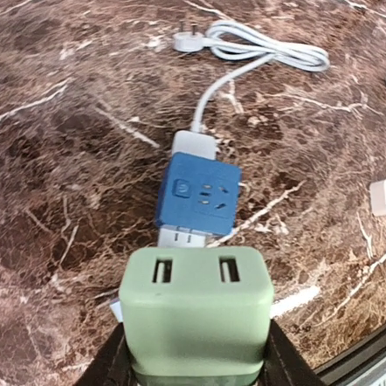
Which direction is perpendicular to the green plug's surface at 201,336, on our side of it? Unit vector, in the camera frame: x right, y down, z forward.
x=0.02, y=0.30, z=-0.95
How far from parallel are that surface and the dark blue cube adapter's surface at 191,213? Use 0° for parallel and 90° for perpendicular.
29°.
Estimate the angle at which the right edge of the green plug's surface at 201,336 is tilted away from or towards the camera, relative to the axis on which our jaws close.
Away from the camera by 1°.
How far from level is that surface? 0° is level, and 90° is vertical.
30°.
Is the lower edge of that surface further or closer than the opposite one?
Further.
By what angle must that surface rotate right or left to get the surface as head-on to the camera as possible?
Turn it left by 3°.
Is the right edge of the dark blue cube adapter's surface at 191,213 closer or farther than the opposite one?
Farther.
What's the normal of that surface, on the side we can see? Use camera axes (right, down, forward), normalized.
x=0.21, y=-0.16, z=-0.97
